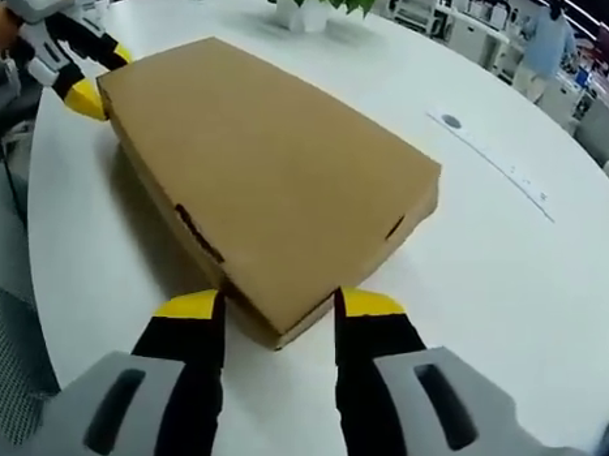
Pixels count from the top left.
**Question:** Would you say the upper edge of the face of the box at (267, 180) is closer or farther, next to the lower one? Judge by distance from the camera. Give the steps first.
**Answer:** Normal (right, down, forward): x=0.11, y=-0.53, z=-0.84
Result: farther

